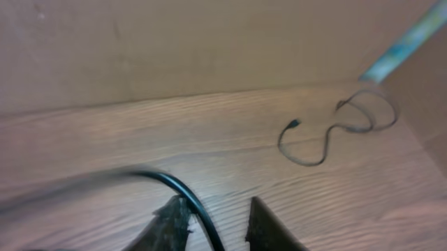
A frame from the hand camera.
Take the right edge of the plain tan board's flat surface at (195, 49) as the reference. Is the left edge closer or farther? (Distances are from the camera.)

closer

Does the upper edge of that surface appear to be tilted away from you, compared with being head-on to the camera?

no

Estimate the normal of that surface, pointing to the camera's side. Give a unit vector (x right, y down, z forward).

[0.26, 0.84, -0.48]

